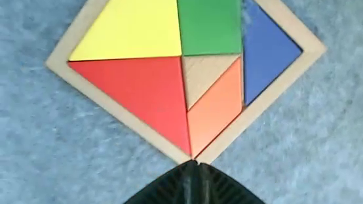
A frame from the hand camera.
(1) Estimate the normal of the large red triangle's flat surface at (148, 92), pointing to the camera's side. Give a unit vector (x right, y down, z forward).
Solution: (-0.11, 0.36, -0.93)
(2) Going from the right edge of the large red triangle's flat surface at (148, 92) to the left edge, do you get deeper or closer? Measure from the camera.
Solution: Deeper
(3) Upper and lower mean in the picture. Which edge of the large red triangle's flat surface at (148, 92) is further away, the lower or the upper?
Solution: Lower
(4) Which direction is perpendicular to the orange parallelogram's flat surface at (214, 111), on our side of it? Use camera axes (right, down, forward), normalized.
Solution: (-0.08, 0.37, -0.93)
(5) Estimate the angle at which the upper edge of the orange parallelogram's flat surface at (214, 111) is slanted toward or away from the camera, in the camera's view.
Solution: 24° toward
